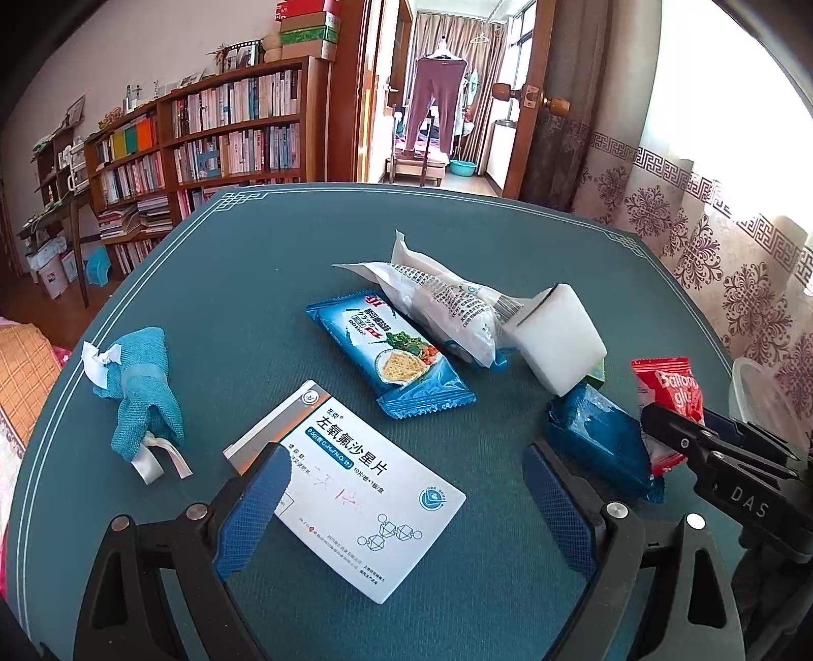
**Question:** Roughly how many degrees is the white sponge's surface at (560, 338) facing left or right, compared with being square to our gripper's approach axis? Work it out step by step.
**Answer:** Normal (right, down, forward): [0.01, 0.06, -1.00]
Fingers: [0.00, -0.18, 0.98]
Result: 0°.

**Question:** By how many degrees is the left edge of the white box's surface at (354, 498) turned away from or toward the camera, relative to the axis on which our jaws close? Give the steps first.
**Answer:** Normal (right, down, forward): [0.10, -0.71, -0.69]
Line between the fingertips: [1.00, 0.01, 0.00]
Result: Toward by 5°.

